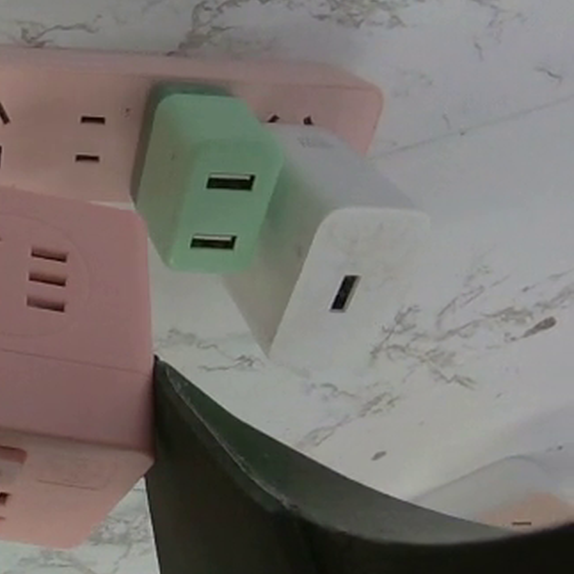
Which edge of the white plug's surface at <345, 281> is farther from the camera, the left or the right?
Right
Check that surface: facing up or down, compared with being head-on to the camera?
Down
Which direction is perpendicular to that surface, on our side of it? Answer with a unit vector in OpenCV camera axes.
x=0.39, y=0.58, z=-0.71
